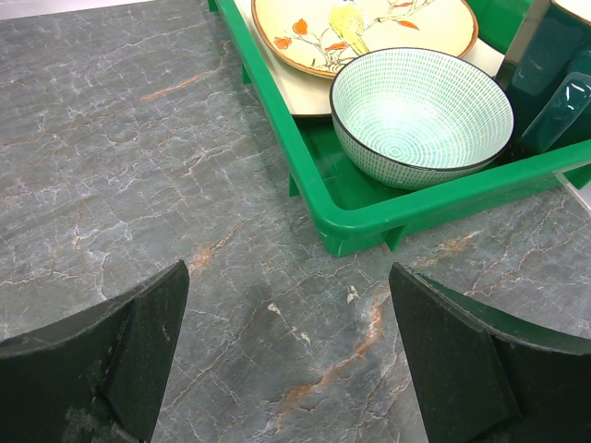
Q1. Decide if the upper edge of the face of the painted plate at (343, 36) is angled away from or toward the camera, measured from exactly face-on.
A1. Away from the camera.

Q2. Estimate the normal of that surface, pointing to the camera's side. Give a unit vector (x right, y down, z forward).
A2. [0.01, -0.53, -0.85]

